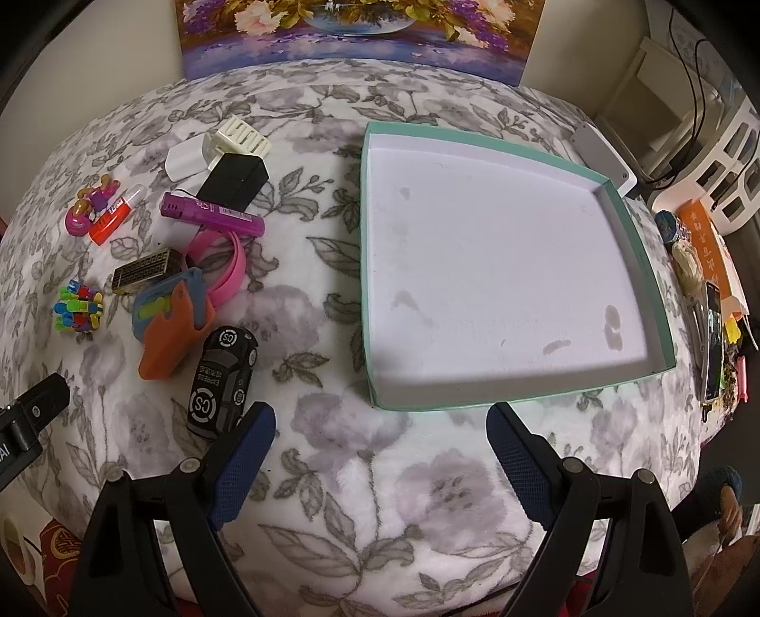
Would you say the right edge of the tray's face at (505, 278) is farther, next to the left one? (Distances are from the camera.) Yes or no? Yes
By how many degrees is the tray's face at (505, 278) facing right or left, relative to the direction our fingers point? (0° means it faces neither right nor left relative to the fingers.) Right by 6 degrees
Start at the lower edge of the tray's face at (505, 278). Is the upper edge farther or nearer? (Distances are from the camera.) Farther
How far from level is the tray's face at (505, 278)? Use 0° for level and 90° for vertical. 0 degrees
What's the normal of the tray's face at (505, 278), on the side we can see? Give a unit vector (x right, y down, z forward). (0.09, -0.35, -0.93)
